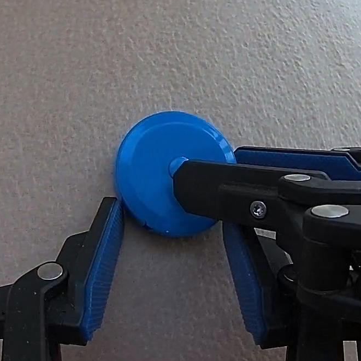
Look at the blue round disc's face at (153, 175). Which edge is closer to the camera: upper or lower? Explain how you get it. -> Normal (right, down, forward): [0.28, -0.19, -0.94]
Result: the lower edge
